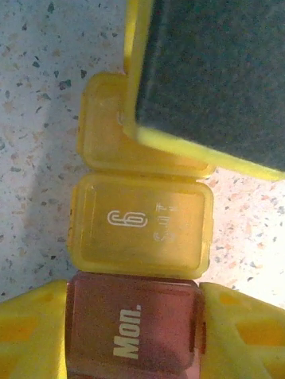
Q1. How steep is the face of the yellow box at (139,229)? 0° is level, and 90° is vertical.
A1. 5°.

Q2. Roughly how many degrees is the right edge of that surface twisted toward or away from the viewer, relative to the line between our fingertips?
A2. Away by 2°.

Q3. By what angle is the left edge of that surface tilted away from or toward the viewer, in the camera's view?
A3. Toward by 2°.

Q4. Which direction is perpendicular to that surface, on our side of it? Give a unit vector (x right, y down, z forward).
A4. (0.05, -0.05, -1.00)

